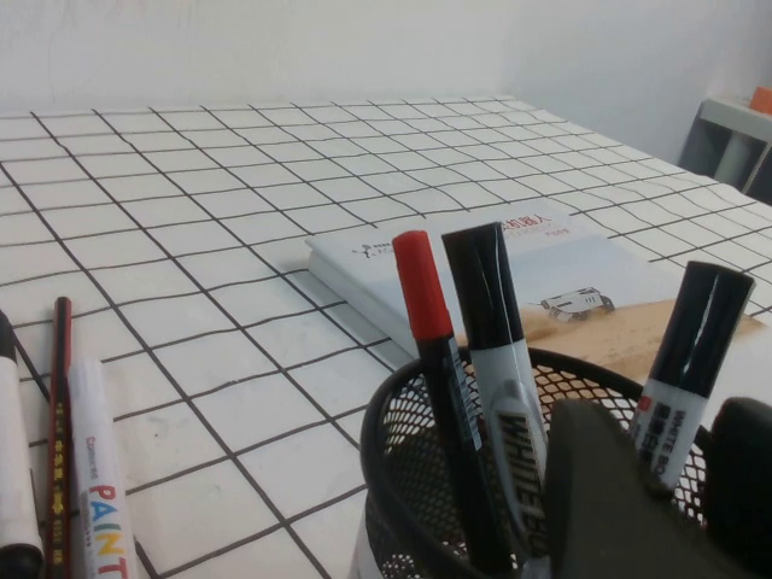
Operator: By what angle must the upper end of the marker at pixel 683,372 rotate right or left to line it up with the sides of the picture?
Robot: turn it left by 21°
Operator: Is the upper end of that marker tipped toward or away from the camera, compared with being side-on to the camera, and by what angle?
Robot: toward by 2°
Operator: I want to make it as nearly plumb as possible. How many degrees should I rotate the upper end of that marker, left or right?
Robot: turn it right by 4°
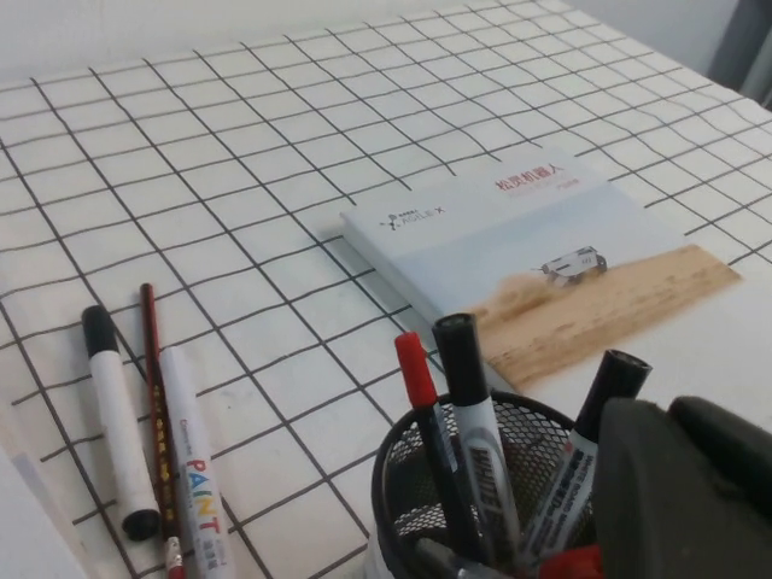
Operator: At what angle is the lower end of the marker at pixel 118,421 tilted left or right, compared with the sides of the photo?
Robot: right by 13°
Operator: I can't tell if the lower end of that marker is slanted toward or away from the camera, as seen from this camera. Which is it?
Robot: toward
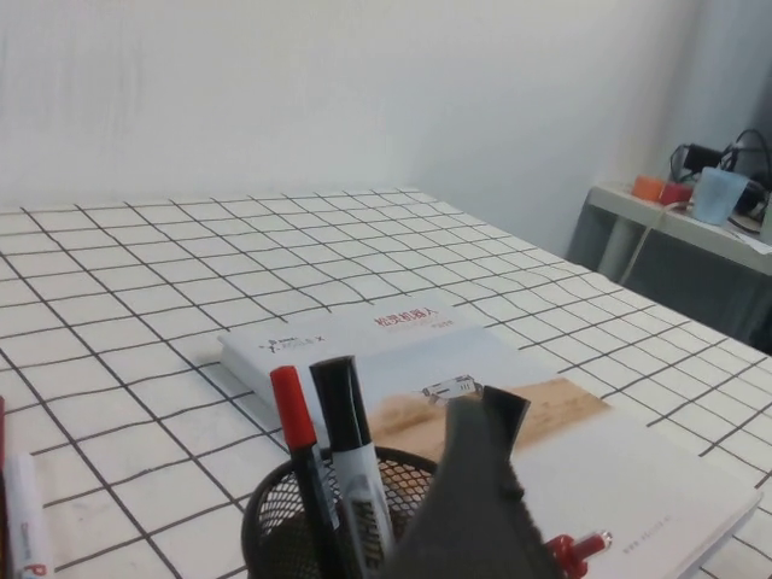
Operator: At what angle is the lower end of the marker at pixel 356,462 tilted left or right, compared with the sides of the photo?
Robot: right by 13°
